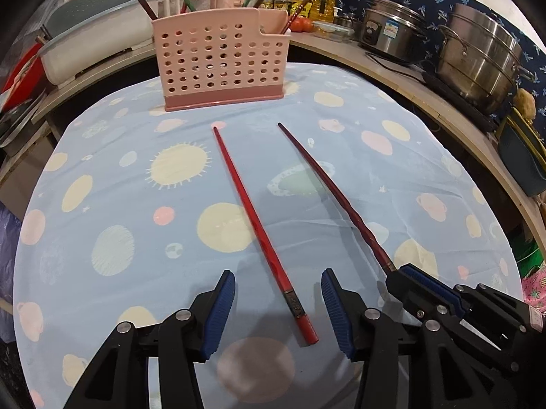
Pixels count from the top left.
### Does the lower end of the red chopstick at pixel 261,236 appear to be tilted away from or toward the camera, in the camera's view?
Toward

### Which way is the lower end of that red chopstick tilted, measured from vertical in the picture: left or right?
Right

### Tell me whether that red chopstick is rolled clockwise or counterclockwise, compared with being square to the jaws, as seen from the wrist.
Counterclockwise

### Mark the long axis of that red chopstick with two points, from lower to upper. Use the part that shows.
313,343 and 214,127

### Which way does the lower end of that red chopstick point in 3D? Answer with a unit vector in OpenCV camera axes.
(0.40, 0.74, -0.54)

